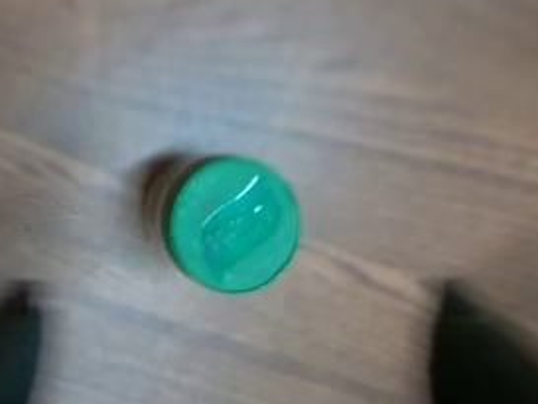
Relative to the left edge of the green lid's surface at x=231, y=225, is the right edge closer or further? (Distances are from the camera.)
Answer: Further.
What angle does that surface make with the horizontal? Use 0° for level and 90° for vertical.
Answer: 1 degree.
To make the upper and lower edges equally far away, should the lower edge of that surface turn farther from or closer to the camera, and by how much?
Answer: Turn it closer to the camera by 7 degrees.
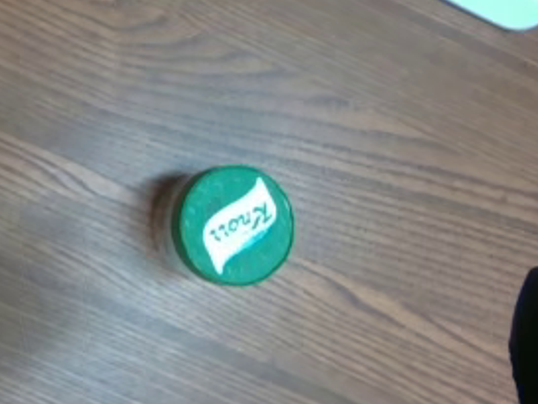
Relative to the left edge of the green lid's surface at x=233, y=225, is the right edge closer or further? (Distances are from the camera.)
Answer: Further.
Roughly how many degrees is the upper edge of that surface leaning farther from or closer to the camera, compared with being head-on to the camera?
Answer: Farther from the camera by 1 degree.
